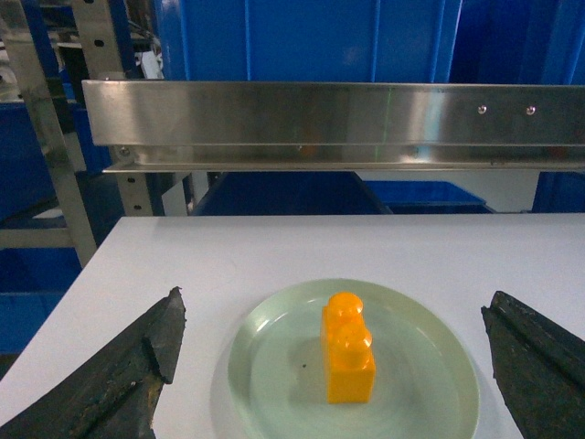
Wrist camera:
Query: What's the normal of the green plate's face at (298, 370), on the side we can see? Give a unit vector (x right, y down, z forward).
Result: (0.01, -0.86, -0.51)
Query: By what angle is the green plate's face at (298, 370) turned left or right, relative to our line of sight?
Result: 1 degree right.
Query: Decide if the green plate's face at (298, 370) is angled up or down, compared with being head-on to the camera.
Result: Up.
